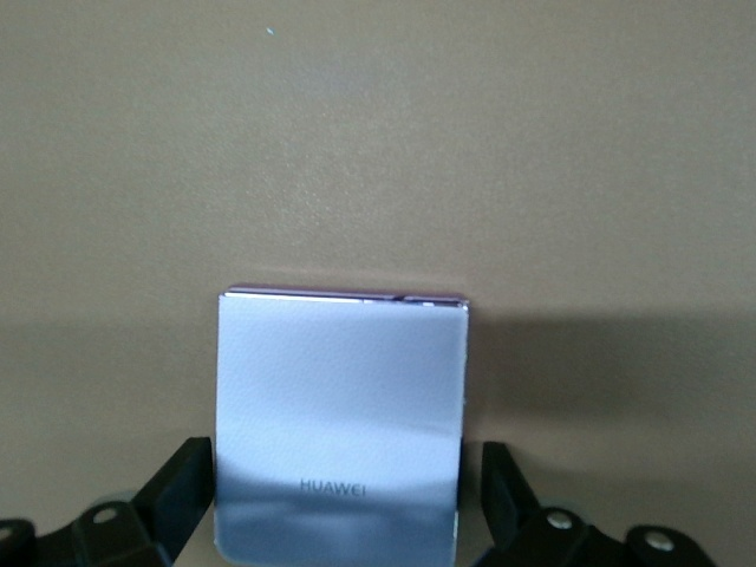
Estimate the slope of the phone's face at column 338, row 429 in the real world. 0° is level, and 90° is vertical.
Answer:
2°
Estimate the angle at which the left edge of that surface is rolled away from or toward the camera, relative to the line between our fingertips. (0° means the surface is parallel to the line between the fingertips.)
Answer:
Away by 7°
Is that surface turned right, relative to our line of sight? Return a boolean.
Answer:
False
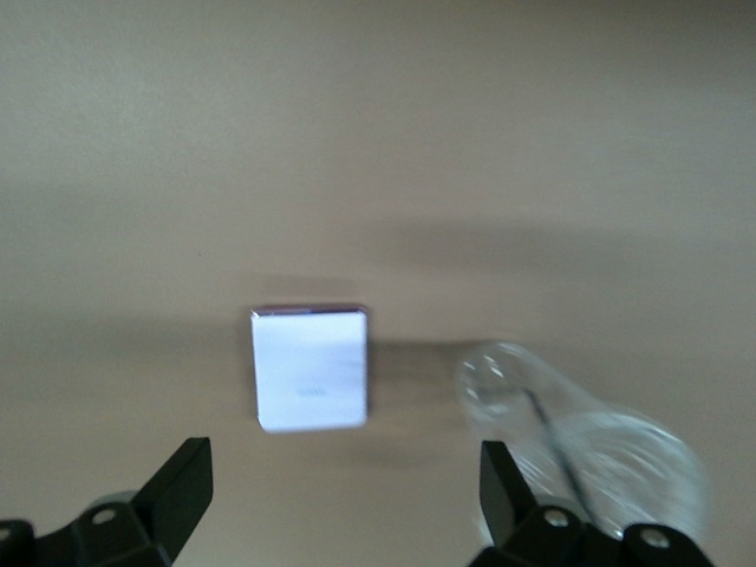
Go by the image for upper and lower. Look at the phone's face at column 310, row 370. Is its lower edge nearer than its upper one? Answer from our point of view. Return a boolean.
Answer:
False
